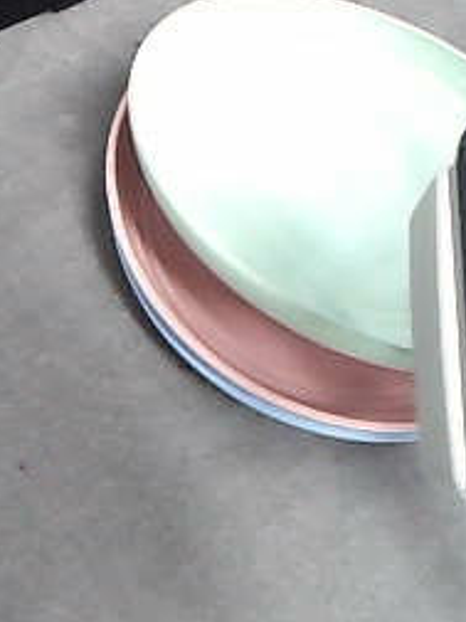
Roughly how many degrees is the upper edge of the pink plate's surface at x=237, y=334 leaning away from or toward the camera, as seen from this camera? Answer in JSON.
{"direction": "away", "degrees": 19}

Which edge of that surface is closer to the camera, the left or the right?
left

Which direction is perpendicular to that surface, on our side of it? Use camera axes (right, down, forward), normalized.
(0.15, -0.35, -0.93)

